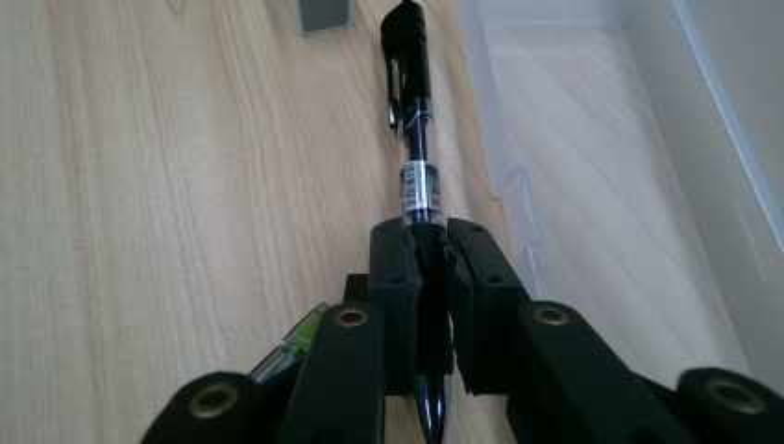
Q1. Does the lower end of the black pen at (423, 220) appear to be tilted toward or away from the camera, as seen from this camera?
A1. Toward

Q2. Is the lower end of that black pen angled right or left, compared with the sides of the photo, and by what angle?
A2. Right by 6 degrees

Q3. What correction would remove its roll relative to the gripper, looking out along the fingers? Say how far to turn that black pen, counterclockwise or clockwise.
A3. Turn it clockwise by 5 degrees

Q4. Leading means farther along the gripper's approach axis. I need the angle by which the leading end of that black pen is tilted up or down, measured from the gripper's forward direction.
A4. Up by 53 degrees

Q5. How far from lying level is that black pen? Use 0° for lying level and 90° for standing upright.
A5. 0 degrees

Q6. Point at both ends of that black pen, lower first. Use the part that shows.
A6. (446, 440) and (400, 1)

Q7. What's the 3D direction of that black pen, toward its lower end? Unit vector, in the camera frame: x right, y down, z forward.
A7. x=0.07, y=0.94, z=-0.33

